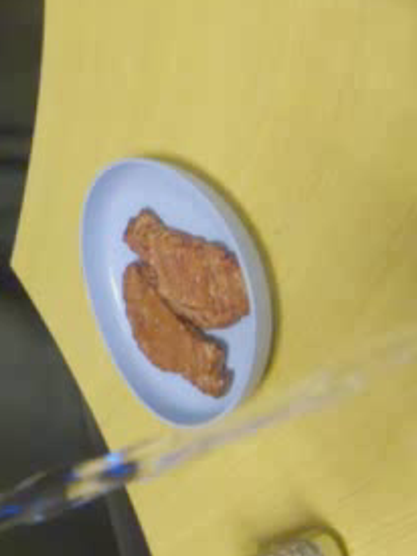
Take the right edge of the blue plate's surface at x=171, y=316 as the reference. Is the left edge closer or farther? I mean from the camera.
Farther

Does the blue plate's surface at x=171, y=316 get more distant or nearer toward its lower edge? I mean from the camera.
More distant

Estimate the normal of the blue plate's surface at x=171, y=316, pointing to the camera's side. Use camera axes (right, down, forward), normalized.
x=-0.80, y=0.16, z=-0.58

